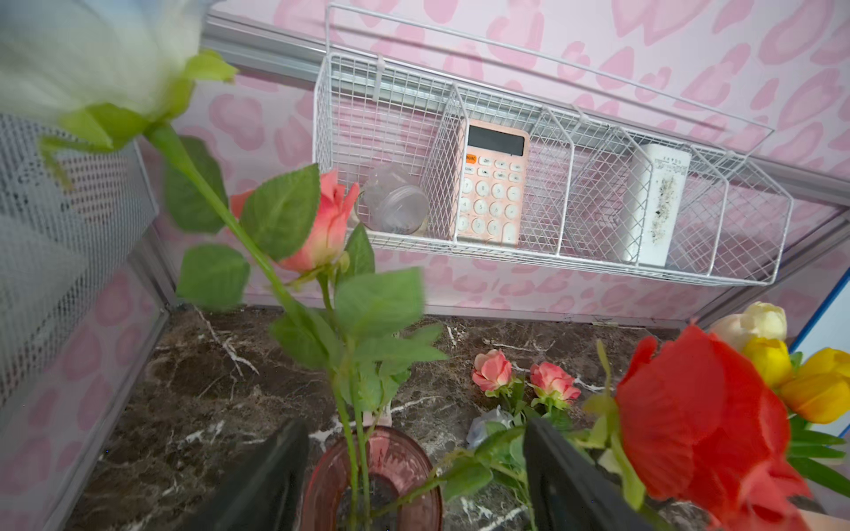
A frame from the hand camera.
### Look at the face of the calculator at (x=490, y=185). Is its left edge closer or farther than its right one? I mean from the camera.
closer

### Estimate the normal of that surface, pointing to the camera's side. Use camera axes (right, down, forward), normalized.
(0.25, 0.05, -0.97)

